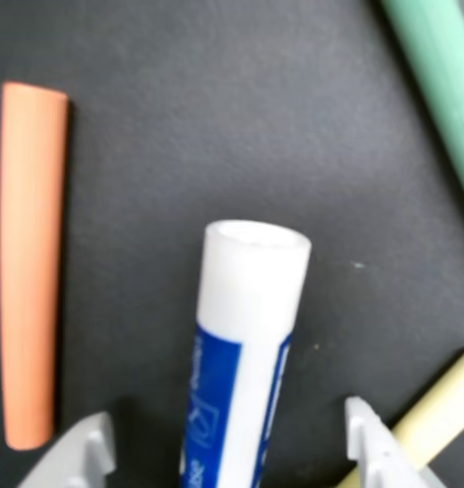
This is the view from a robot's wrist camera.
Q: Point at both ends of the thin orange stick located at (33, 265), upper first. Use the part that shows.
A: (43, 87) and (31, 448)
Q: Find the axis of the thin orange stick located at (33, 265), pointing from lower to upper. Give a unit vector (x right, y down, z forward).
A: x=0.19, y=-0.93, z=-0.31
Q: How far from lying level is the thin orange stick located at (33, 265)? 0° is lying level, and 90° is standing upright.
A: 1 degree
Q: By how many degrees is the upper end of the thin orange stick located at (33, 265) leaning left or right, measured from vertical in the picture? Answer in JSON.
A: {"direction": "right", "degrees": 2}
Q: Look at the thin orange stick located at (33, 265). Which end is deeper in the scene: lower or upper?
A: The lower end
